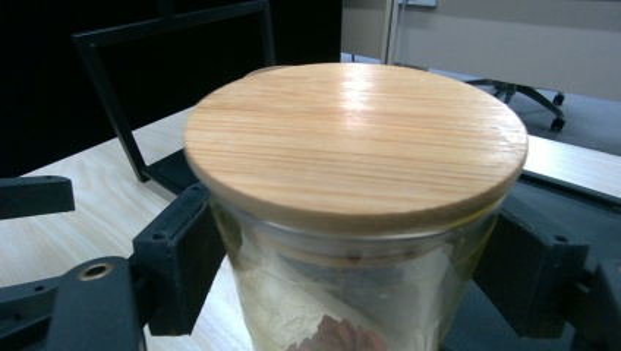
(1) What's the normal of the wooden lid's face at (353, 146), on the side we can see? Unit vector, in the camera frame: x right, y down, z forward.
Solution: [-0.03, -0.79, -0.61]
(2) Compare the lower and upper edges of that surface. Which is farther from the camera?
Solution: Upper
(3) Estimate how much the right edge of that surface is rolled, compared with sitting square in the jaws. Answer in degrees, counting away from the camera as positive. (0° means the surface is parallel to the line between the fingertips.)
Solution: -2
